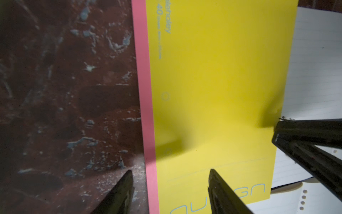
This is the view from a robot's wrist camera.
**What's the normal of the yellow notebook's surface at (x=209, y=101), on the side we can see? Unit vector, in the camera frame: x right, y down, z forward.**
(0.23, 0.19, -0.95)

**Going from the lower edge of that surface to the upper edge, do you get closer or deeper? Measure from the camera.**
Closer

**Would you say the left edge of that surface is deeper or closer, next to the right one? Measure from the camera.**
Closer

